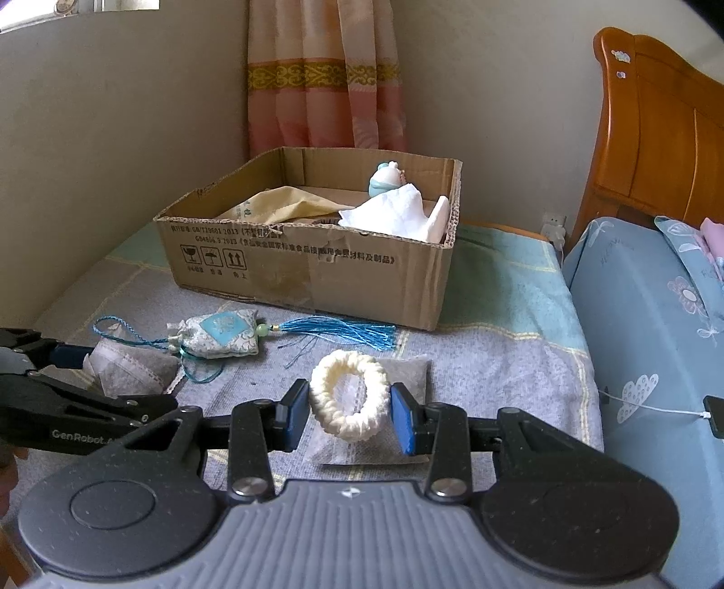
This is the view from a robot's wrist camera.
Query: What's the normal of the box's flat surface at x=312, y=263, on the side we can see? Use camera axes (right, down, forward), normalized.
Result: x=-0.25, y=0.59, z=-0.77
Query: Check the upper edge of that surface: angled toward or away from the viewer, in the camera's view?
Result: Toward
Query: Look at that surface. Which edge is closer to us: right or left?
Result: Right
